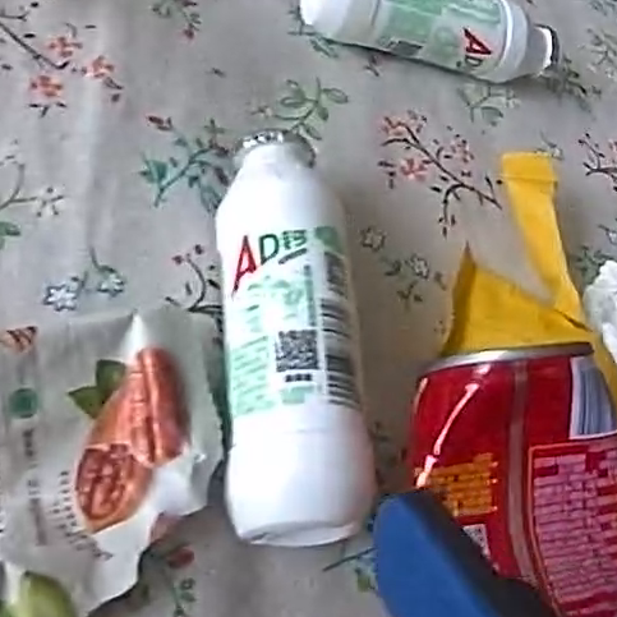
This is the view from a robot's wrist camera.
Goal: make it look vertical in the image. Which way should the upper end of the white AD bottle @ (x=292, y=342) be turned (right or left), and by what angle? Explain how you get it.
Ends: upper (x=268, y=136); lower (x=304, y=548)
Result: turn it right by 5°
